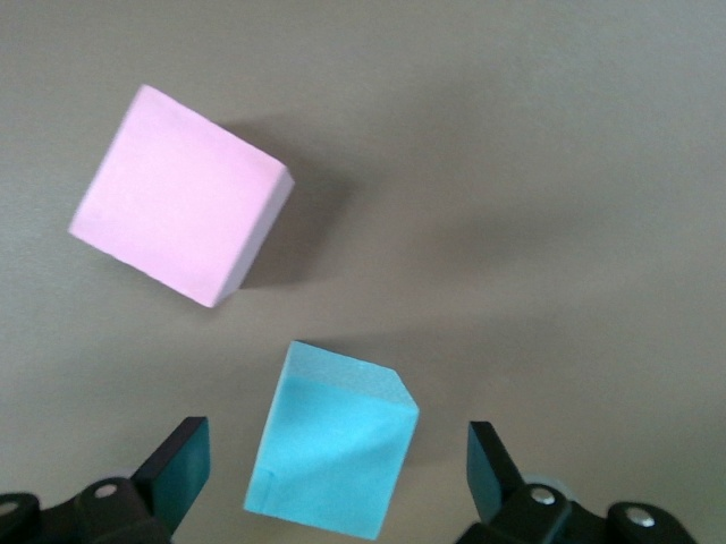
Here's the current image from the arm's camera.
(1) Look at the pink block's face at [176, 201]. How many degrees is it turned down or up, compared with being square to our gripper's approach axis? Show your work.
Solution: Normal (right, down, forward): x=0.11, y=0.11, z=-0.99
Fingers: x=0.01, y=-0.08, z=1.00
Result: 2 deg down
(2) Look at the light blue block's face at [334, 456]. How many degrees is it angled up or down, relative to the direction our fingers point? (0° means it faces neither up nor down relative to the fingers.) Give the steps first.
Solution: Normal (right, down, forward): x=0.06, y=0.06, z=-1.00
Fingers: x=0.01, y=-0.08, z=1.00
Result: 1 deg up
